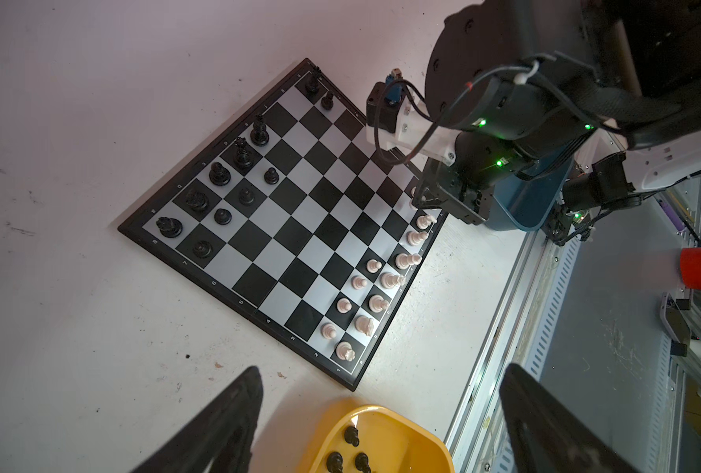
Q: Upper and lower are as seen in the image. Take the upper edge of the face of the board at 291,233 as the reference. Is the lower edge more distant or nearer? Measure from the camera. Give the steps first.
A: Normal (right, down, forward): x=0.31, y=-0.16, z=-0.94
Result: Nearer
